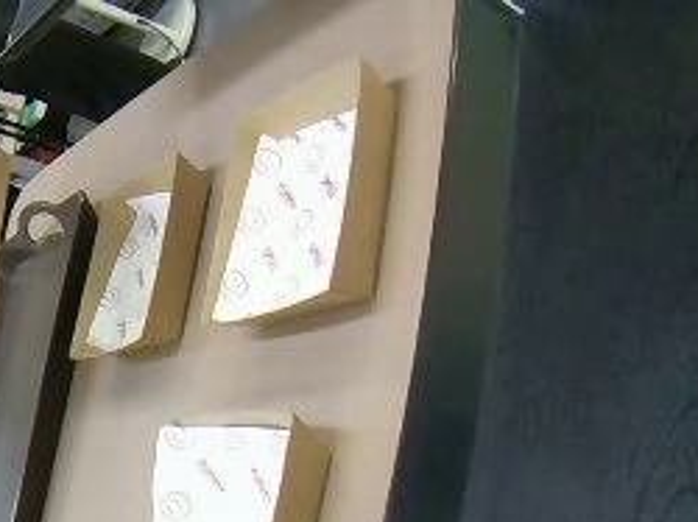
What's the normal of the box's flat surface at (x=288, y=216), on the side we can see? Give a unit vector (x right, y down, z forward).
[-0.77, -0.36, -0.53]
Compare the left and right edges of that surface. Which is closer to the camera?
The right edge.
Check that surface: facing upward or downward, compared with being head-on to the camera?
Upward.
